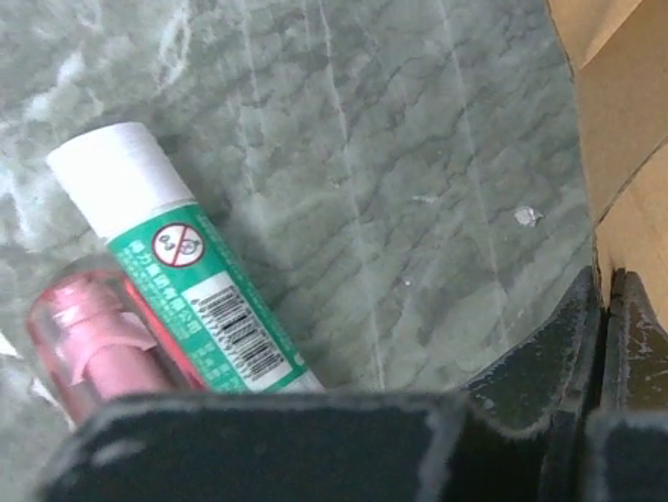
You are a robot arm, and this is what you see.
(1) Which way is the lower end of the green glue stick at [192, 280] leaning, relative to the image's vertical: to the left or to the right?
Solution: Right
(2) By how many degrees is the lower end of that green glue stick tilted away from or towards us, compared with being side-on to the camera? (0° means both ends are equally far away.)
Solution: Towards by 5 deg
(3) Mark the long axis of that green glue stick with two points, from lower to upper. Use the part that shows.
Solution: [290, 410] and [83, 134]
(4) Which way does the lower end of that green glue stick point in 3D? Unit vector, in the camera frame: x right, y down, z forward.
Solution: (0.55, 0.84, -0.03)
